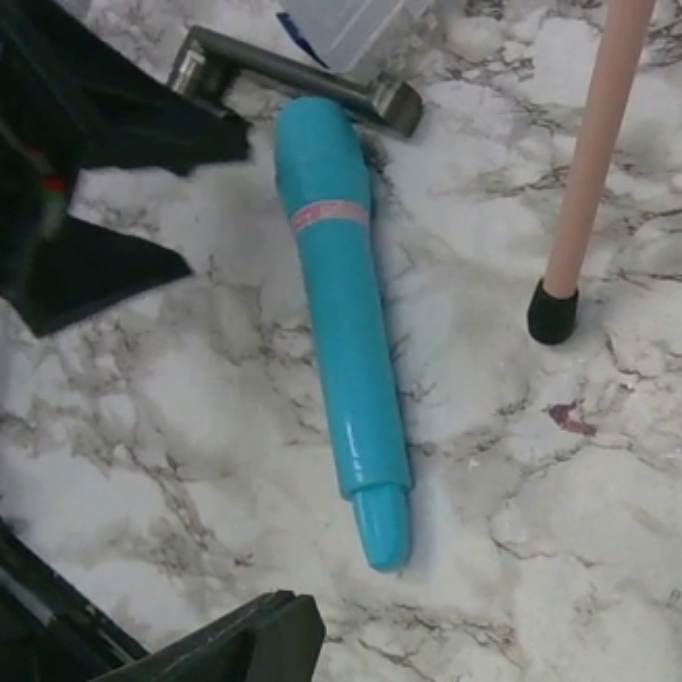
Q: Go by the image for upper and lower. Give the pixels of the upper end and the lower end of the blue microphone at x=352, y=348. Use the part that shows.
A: x=310, y=98 and x=389, y=571
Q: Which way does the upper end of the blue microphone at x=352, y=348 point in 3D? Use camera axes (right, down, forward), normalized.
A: x=-0.13, y=-0.90, z=0.41
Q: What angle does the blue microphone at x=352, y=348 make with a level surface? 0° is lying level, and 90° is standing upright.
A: 4 degrees
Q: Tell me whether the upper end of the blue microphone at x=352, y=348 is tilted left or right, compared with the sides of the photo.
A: Left
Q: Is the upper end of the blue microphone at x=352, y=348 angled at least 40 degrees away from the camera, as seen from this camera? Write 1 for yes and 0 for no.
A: 0
